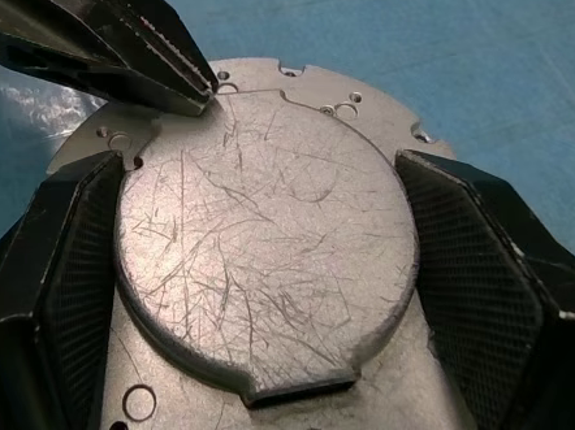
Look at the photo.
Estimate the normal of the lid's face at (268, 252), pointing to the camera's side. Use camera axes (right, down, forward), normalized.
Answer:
(0.13, -0.51, -0.85)
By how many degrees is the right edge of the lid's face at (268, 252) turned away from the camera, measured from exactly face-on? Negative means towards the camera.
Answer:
7
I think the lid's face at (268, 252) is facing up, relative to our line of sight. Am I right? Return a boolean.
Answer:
True
